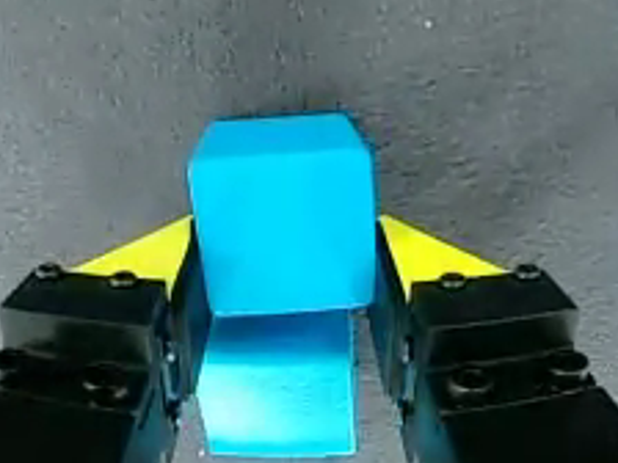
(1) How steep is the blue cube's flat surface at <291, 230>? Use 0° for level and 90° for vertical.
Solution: 6°
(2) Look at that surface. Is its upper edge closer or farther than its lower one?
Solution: closer
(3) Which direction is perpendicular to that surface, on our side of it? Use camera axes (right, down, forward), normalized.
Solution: [0.02, 0.36, -0.93]
